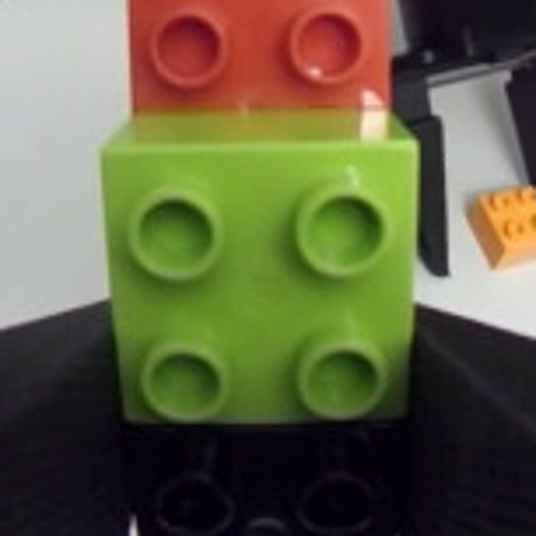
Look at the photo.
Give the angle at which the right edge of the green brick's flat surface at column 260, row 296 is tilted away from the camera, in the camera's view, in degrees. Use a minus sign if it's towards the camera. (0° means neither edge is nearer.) 1
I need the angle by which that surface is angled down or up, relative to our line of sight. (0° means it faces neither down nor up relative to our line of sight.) 25° down
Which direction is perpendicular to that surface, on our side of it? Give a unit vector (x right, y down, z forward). (0.03, 0.39, -0.92)
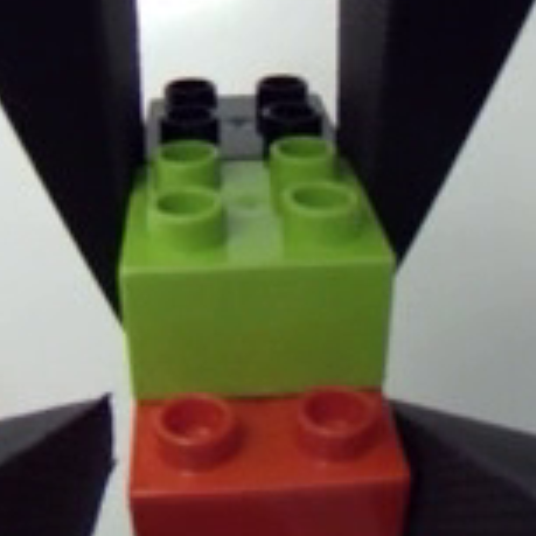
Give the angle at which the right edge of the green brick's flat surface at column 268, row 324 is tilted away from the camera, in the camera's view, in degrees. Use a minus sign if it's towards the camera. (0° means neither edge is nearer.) 7
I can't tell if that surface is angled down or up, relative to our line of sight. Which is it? Down
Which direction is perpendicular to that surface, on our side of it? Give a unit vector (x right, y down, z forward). (0.10, 0.46, -0.88)
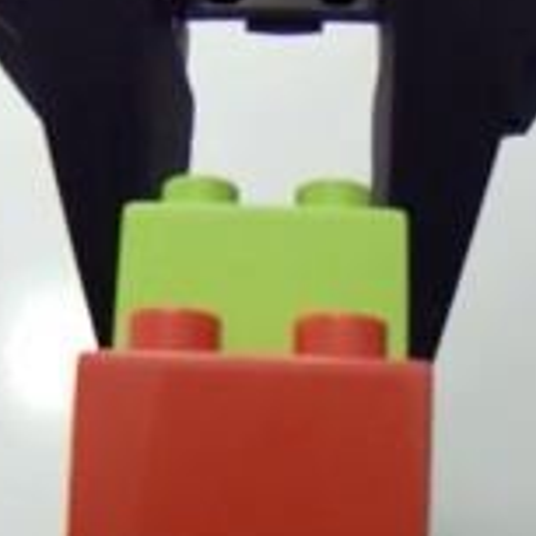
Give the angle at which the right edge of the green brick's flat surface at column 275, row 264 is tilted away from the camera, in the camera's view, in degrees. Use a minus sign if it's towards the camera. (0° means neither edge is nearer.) 0
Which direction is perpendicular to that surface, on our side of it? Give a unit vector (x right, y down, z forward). (-0.01, -0.20, -0.98)
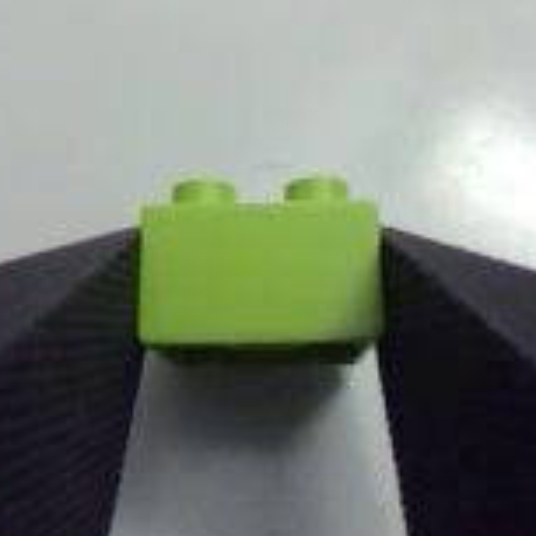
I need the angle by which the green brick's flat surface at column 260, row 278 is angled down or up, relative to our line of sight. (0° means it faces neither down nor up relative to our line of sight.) 7° up
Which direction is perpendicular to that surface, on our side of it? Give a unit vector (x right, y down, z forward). (-0.03, -0.13, -0.99)
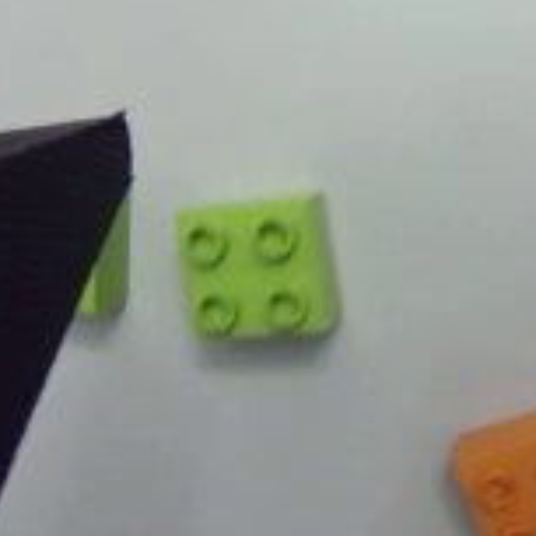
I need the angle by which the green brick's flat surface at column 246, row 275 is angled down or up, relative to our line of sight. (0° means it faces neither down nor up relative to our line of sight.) 8° down
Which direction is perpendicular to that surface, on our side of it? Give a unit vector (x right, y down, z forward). (-0.20, 0.14, -0.97)
